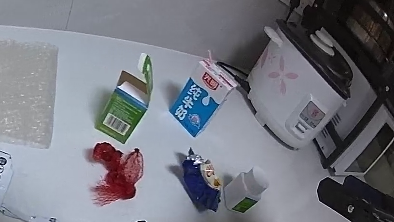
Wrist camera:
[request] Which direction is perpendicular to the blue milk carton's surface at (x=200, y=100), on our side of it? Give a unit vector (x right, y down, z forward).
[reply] (-0.43, 0.24, -0.87)
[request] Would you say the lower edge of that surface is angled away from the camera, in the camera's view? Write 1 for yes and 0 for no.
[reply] 1
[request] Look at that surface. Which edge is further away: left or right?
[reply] left
